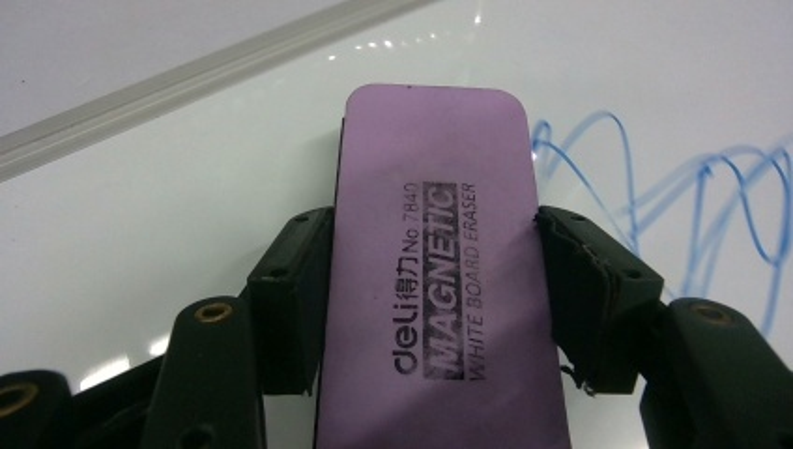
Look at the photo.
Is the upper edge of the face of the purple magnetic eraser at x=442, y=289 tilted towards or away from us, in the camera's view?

away

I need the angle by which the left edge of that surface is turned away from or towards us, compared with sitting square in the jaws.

towards by 1°

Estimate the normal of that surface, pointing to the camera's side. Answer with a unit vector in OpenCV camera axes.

x=0.02, y=-0.39, z=-0.92

